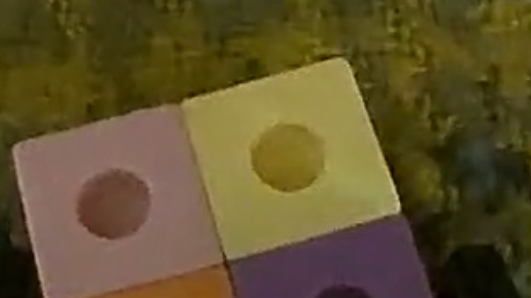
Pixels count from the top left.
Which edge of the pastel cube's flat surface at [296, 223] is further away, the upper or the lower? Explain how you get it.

Normal (right, down, forward): x=-0.01, y=-0.36, z=-0.93
Result: The upper edge

